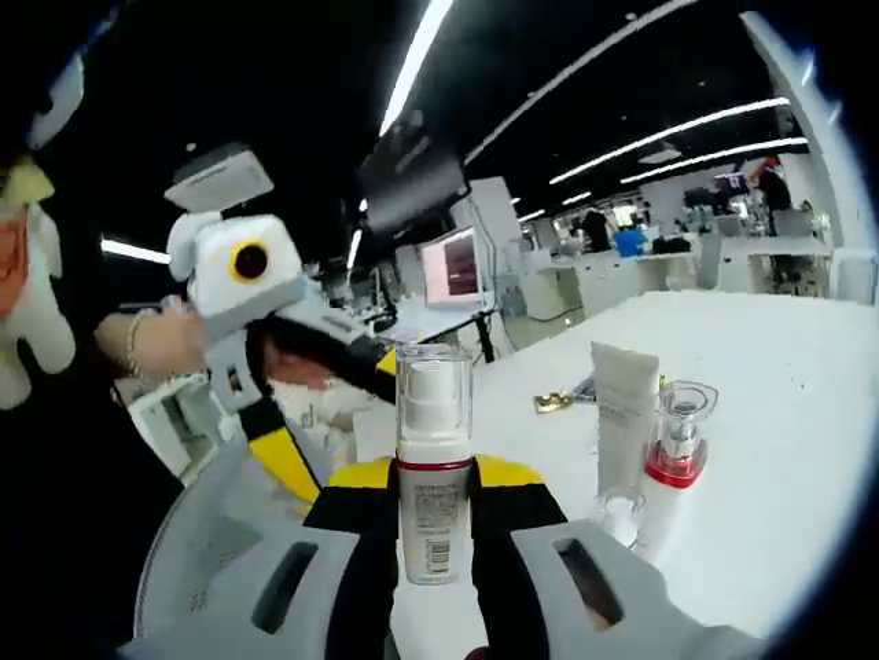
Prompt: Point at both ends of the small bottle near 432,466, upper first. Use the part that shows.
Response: 431,346 and 435,584

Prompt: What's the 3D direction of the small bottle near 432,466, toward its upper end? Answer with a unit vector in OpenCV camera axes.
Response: [-0.01, -1.00, 0.07]

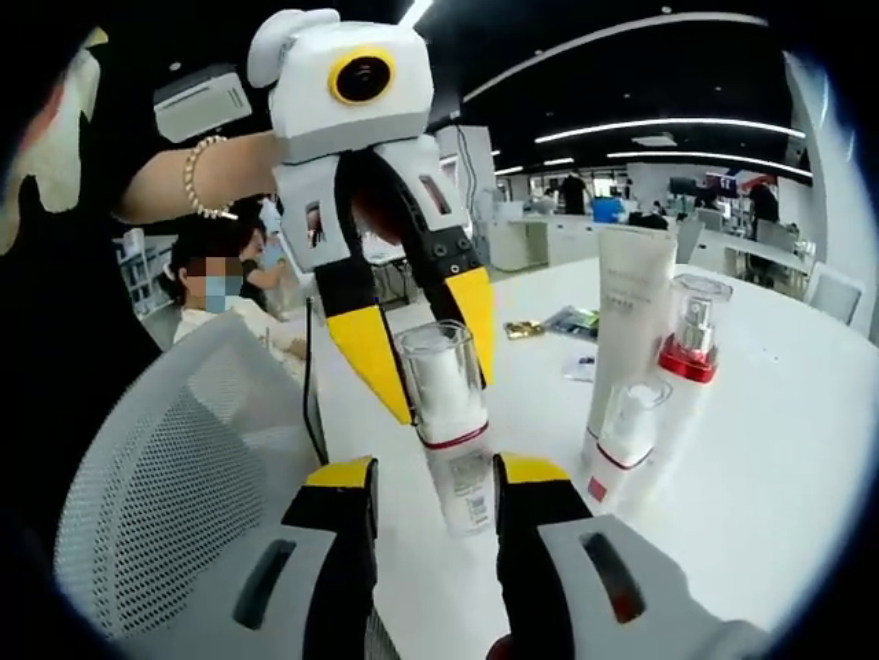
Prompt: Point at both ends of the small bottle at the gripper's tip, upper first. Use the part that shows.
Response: 431,323 and 473,533

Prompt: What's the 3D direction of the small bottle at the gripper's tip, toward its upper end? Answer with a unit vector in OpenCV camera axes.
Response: [-0.19, -0.96, -0.23]

